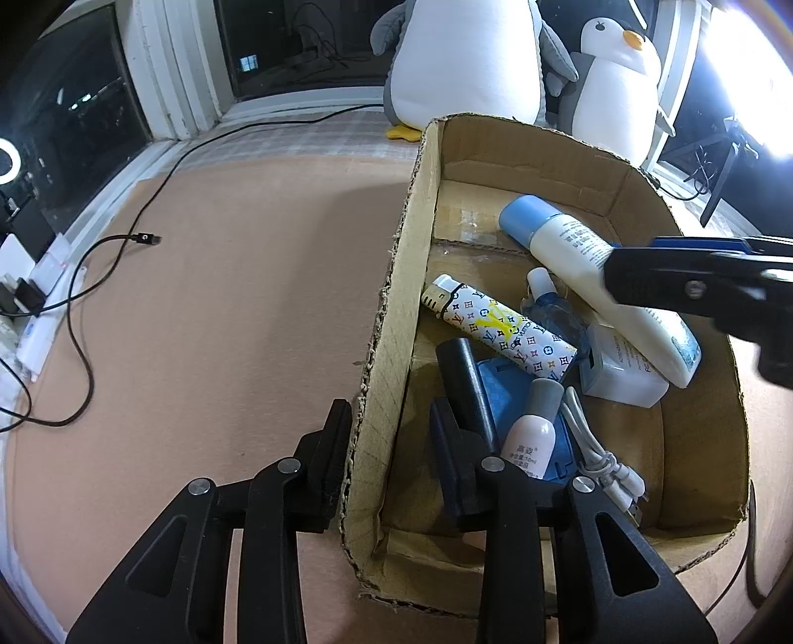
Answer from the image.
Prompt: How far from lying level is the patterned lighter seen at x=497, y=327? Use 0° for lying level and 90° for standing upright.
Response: 12 deg

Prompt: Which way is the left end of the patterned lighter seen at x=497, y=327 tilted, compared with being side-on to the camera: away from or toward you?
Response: away from me

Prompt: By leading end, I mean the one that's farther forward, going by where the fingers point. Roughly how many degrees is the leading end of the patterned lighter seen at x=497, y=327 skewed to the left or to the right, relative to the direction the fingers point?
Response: 47 deg to the left

